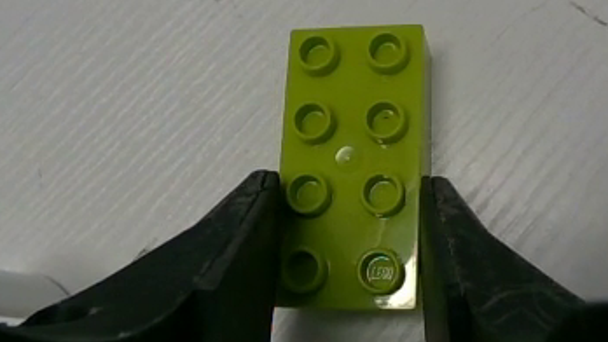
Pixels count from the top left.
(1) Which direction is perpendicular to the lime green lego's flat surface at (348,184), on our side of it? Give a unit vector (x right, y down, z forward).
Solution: x=-0.22, y=-0.22, z=-0.95
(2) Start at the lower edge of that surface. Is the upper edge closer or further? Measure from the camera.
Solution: further
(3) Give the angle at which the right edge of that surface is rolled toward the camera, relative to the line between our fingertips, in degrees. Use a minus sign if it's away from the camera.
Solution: 7
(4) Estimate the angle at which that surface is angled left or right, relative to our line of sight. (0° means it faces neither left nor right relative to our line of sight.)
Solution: left by 10°
